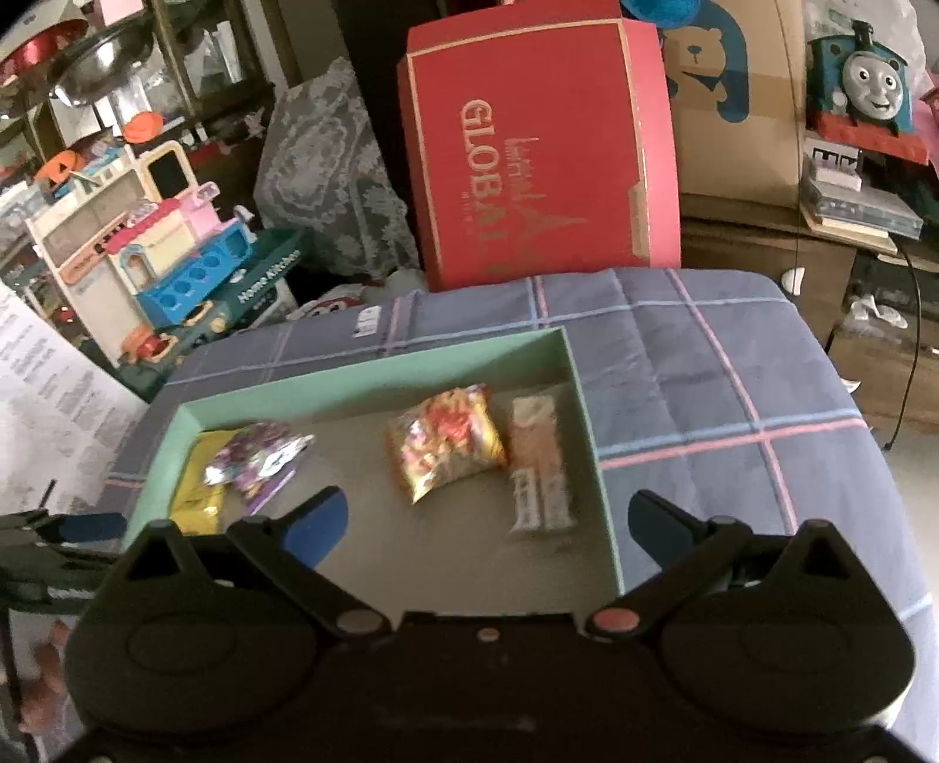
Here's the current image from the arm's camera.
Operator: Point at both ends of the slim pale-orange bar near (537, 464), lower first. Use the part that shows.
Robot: (546, 533) and (527, 394)
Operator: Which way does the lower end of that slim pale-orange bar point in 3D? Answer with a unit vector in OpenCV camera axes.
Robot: x=0.02, y=0.71, z=-0.70
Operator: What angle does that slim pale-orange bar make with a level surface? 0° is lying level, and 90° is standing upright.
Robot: 1°
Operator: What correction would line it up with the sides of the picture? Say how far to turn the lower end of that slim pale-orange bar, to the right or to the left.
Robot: turn it to the left by 8°
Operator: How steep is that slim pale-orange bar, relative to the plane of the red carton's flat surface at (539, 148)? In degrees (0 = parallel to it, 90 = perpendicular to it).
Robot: 65°
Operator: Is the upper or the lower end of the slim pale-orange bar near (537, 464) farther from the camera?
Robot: the upper end
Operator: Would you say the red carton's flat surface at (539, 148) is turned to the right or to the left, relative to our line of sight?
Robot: to the left
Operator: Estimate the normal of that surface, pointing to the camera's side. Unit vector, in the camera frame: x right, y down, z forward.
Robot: x=-0.32, y=0.46, z=-0.83
